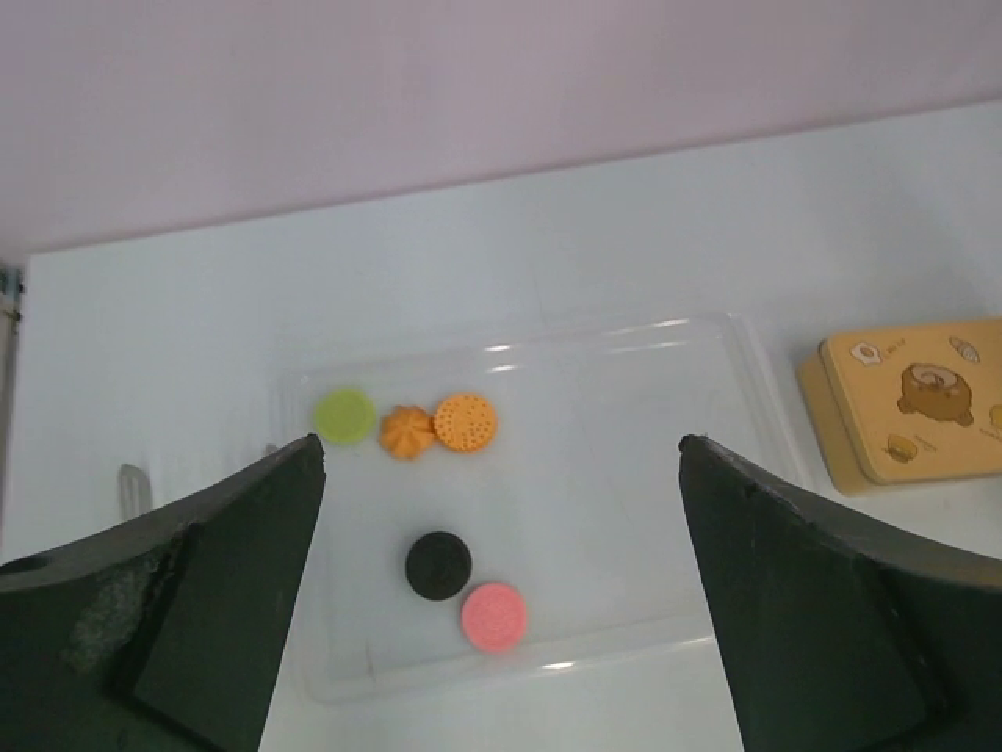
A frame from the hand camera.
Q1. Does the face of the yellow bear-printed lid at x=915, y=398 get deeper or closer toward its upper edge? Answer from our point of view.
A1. deeper

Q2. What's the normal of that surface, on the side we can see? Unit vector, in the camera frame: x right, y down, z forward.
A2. (-0.01, -0.41, -0.91)

